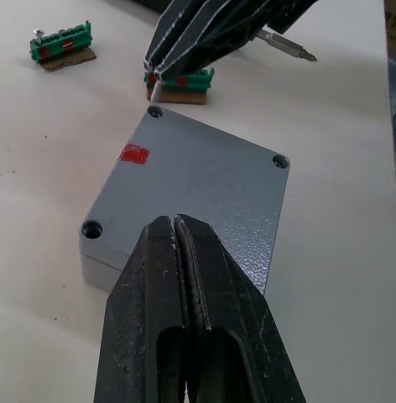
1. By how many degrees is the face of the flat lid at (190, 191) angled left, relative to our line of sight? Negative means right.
-16
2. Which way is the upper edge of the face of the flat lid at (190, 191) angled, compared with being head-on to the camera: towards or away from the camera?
away from the camera
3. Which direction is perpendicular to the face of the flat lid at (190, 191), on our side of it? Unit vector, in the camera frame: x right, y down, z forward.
[0.26, -0.49, -0.83]
